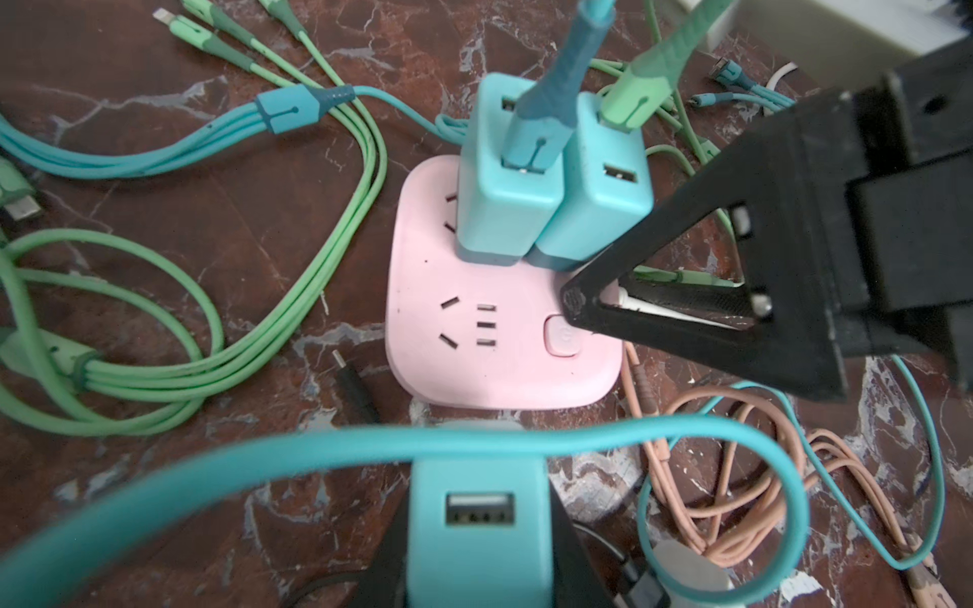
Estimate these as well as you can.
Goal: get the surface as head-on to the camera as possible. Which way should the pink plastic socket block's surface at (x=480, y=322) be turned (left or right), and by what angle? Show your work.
Normal (right, down, forward): [0.28, -0.27, -0.92]
Result: Turn it left by 15 degrees
